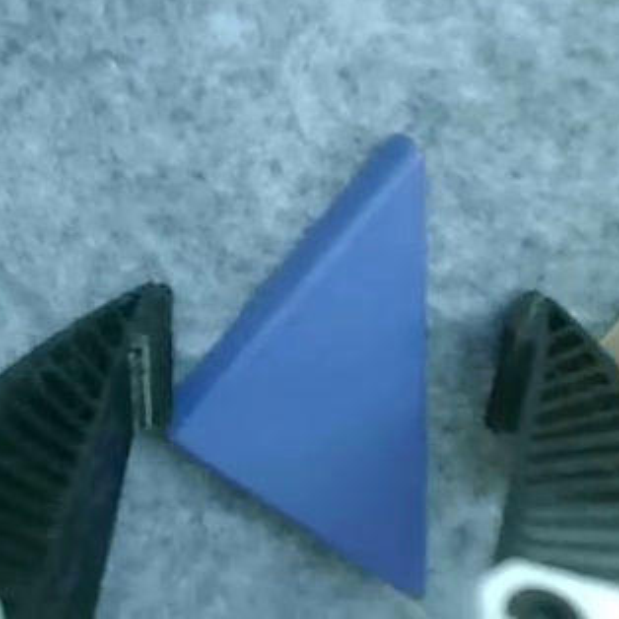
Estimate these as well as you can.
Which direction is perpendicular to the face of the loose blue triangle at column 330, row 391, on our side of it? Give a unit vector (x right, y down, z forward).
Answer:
[0.11, 0.40, -0.91]
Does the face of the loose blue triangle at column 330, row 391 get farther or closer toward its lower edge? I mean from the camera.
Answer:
Farther
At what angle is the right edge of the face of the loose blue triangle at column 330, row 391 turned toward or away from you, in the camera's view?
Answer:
8 deg away
